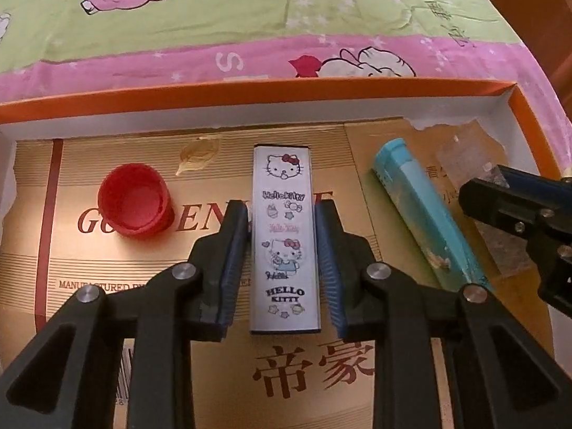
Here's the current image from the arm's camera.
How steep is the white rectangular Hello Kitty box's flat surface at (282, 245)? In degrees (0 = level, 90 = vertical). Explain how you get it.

Normal (right, down, forward): [0.10, -0.35, -0.93]
Up: [0.14, -0.31, -0.94]
Result: 3°

